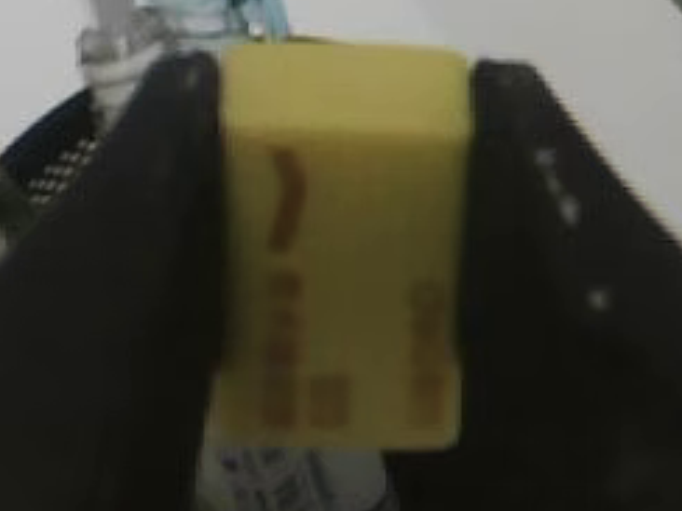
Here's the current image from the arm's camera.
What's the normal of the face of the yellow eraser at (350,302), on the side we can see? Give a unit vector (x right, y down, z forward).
x=0.12, y=0.58, z=-0.80
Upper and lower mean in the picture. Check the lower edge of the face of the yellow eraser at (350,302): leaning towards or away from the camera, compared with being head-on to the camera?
away
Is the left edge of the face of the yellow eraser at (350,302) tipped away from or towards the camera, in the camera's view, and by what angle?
9 deg towards
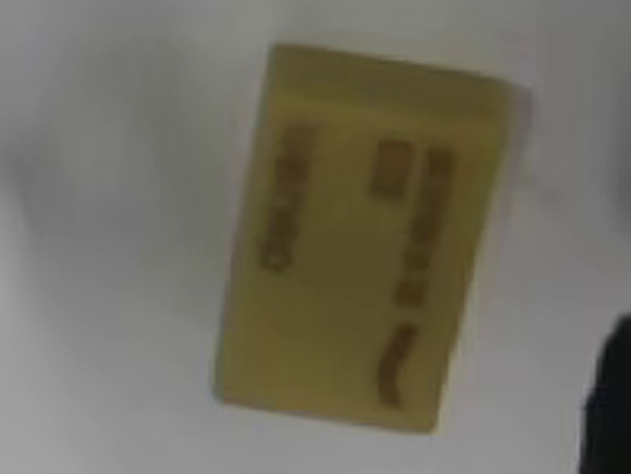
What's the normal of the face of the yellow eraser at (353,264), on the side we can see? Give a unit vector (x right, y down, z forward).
x=-0.03, y=0.43, z=-0.90
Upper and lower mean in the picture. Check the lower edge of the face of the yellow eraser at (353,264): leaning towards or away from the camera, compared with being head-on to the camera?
away
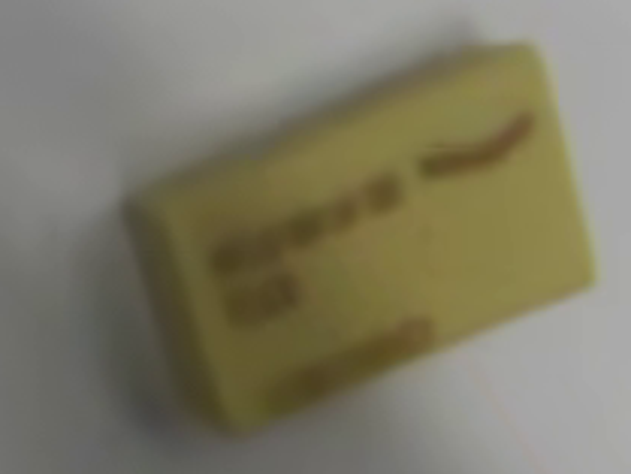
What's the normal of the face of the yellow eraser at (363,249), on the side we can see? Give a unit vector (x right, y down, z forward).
x=0.39, y=0.01, z=-0.92
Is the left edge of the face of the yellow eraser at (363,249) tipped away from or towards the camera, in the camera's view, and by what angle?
24 deg towards
